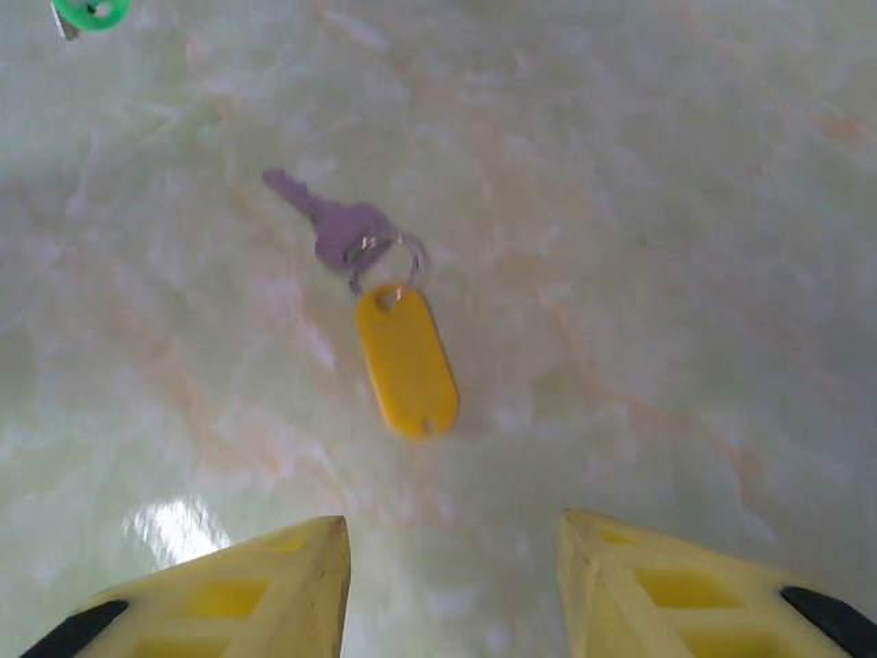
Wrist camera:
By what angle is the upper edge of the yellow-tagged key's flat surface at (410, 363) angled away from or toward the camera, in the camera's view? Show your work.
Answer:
Normal (right, down, forward): x=0.02, y=-0.30, z=-0.95
Result: away by 14°
